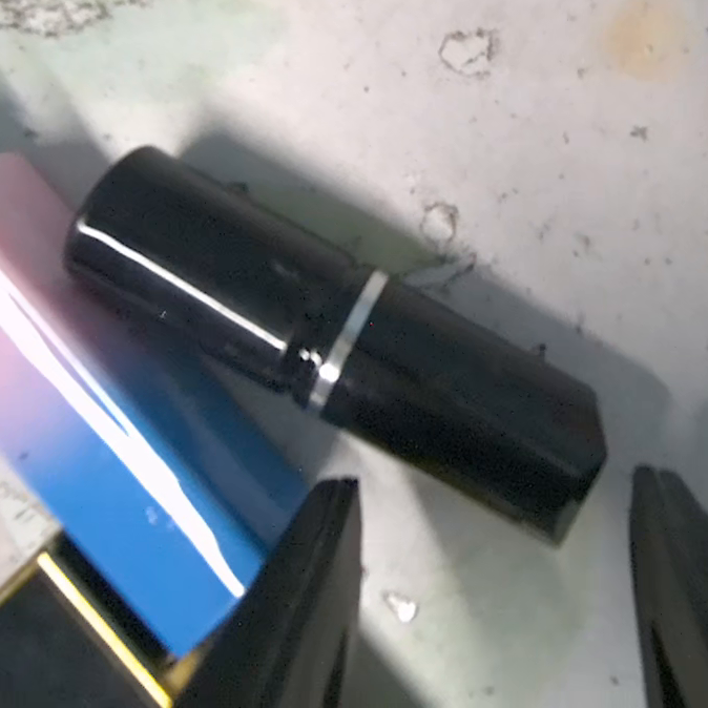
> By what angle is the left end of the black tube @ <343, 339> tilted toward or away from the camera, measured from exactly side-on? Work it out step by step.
Ends: left <90, 192>; right <595, 485>
Axis, right to left (right, down, forward): [-0.88, -0.47, 0.01]
Result: 2° away
